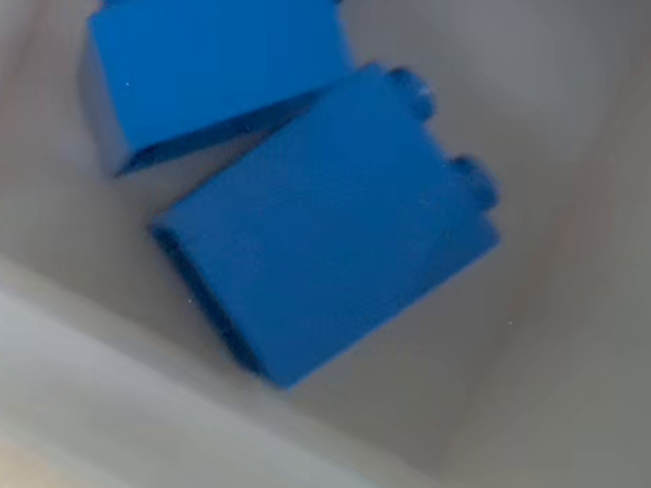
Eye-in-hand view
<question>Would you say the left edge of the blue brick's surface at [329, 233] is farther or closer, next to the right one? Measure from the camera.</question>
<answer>closer</answer>
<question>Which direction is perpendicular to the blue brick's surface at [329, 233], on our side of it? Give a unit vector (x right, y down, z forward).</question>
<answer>x=0.29, y=0.01, z=-0.96</answer>
